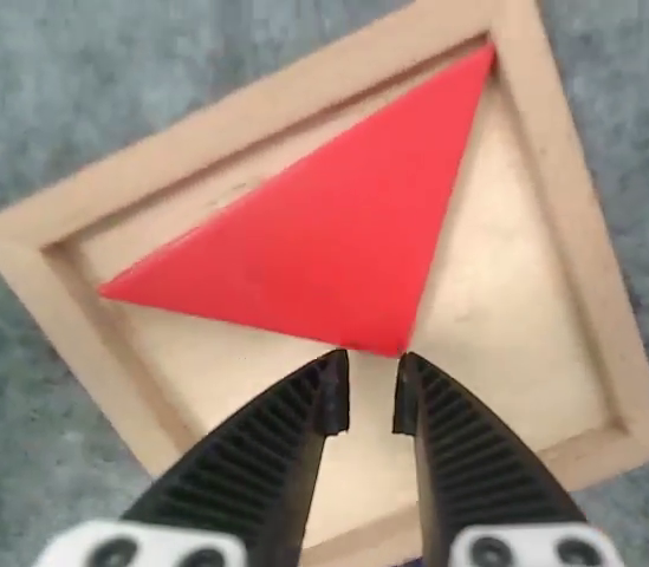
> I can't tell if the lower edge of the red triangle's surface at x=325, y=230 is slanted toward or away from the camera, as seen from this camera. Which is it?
away
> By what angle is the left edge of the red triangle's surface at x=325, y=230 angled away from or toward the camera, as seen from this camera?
0°
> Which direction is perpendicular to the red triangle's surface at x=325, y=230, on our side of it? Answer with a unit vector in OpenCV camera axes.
(0.00, 0.37, -0.93)
